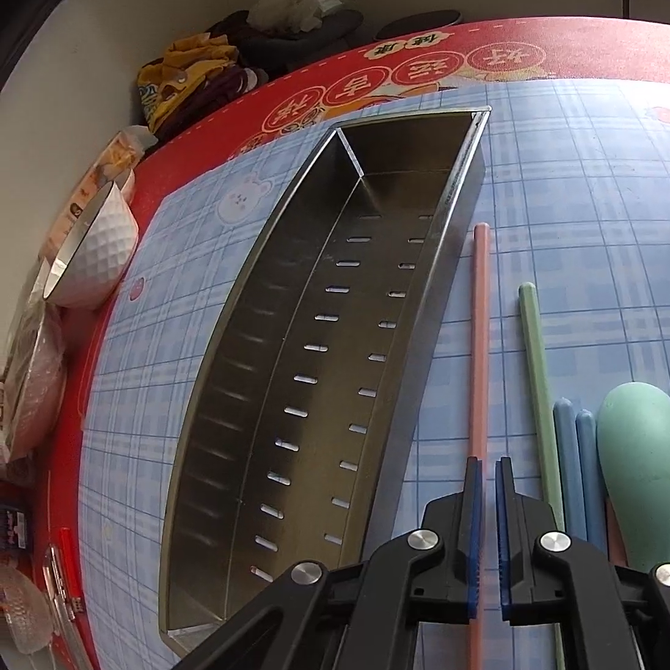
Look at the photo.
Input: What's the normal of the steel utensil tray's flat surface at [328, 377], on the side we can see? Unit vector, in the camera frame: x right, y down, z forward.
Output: x=-0.48, y=-0.42, z=-0.77
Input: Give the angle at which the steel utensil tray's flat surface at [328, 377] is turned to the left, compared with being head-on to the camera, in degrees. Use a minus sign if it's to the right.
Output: 32
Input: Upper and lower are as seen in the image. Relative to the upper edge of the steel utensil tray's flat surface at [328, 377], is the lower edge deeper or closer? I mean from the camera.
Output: Closer.
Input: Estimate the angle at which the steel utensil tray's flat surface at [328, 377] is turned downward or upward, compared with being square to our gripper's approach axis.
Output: 35° up.
